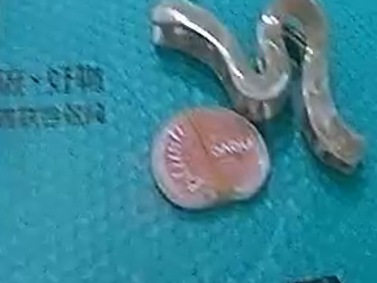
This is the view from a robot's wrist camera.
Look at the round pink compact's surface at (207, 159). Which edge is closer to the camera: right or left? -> Left.
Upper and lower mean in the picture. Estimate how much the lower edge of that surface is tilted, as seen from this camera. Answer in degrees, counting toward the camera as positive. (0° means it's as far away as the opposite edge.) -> 20
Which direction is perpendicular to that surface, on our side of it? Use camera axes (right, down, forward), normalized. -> x=0.14, y=-0.37, z=-0.92
